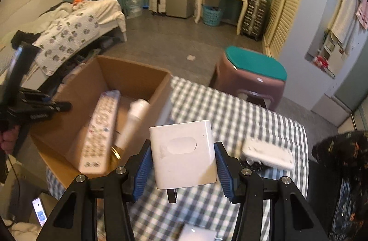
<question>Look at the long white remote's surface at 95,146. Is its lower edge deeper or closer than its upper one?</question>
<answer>Closer.</answer>
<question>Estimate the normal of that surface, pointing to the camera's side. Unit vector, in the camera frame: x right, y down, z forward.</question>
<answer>x=0.03, y=-0.67, z=-0.74</answer>
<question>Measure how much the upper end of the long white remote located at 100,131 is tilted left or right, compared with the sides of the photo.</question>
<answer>Right by 13°.</answer>
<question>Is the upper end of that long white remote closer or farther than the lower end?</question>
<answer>Farther.</answer>
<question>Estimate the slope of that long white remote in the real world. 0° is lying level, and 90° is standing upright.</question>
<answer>11°.</answer>
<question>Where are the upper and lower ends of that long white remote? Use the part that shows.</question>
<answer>112,88 and 92,176</answer>
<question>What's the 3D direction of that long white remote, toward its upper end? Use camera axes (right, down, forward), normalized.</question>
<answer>x=-0.20, y=-0.72, z=0.66</answer>
